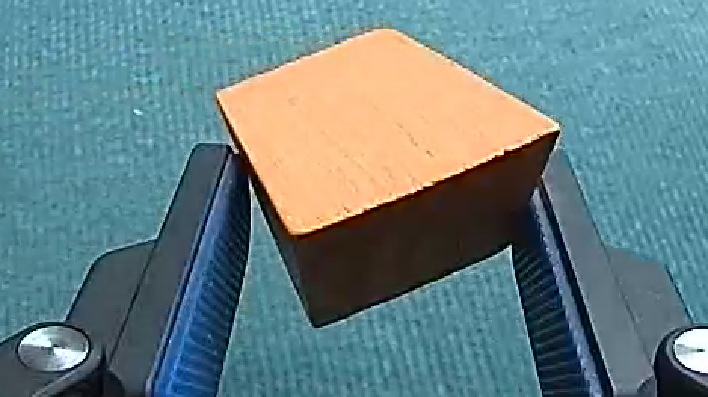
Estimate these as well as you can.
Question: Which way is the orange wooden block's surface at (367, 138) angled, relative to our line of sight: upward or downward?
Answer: Upward

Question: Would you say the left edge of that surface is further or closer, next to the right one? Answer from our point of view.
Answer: Further

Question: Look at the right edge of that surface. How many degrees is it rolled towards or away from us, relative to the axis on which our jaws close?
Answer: 8 degrees towards us

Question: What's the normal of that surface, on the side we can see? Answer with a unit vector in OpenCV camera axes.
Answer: [-0.14, -0.81, -0.57]

